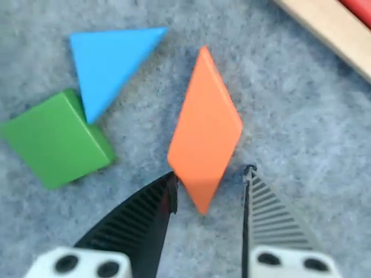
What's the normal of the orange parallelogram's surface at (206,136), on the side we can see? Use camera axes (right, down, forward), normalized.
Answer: (-0.20, 0.45, -0.87)
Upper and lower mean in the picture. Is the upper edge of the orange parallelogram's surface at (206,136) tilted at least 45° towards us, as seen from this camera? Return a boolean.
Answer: false
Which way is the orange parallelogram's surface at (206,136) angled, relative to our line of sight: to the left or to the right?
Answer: left
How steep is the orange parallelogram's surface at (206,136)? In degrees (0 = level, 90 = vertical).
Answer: 9°
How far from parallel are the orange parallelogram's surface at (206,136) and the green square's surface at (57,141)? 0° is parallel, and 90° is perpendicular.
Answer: 10°
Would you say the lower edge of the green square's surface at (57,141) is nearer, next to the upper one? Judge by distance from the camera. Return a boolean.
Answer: false
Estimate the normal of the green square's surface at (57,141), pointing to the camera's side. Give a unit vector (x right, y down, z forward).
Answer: (-0.04, 0.39, -0.92)
